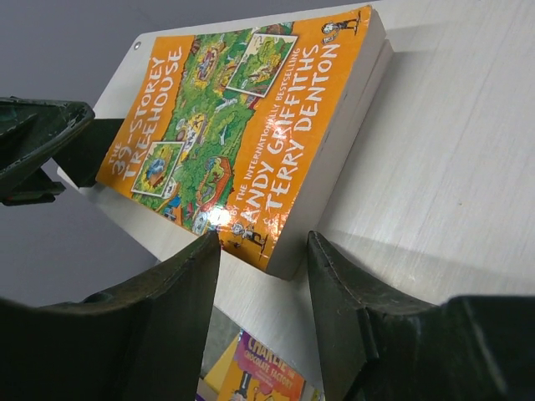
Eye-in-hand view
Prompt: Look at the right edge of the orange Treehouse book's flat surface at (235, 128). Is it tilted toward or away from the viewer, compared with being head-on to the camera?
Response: toward

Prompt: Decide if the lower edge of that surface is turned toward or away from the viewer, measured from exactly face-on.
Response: toward

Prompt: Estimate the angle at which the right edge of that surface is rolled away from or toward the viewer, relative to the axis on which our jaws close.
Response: toward by 35°

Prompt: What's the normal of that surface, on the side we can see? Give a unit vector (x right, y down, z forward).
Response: [-0.60, -0.33, -0.73]

